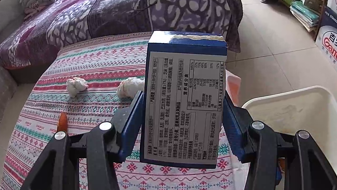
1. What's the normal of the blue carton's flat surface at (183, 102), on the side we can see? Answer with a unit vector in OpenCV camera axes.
[-0.13, 0.03, -0.99]
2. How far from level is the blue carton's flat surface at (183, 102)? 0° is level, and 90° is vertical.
37°.
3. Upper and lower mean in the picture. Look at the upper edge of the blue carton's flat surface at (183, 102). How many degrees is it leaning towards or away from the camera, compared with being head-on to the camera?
Towards by 4°.
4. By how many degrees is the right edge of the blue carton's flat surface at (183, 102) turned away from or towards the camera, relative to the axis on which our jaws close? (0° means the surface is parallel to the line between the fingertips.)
Towards by 4°.
